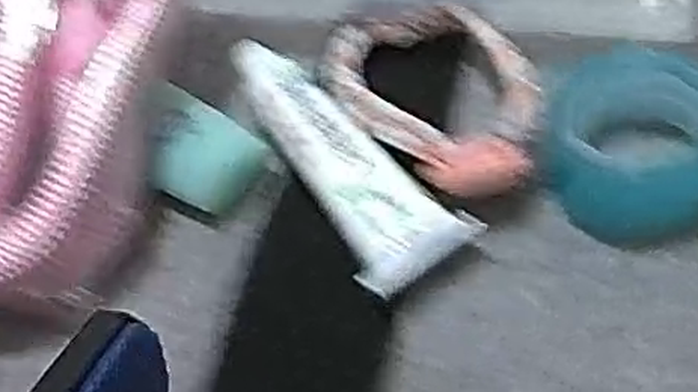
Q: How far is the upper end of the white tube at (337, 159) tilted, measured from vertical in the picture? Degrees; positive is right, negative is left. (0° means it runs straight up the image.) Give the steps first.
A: Ends: upper (242, 42); lower (435, 274)
Result: -40
